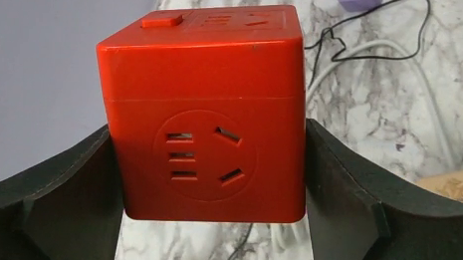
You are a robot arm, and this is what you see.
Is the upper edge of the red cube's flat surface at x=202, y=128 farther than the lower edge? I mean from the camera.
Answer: No
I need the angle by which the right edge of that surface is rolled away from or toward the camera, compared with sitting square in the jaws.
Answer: Toward the camera by 5 deg
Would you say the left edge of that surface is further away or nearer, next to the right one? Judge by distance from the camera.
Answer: Further away
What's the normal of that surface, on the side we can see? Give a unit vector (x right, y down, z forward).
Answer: [-0.10, 0.47, -0.88]
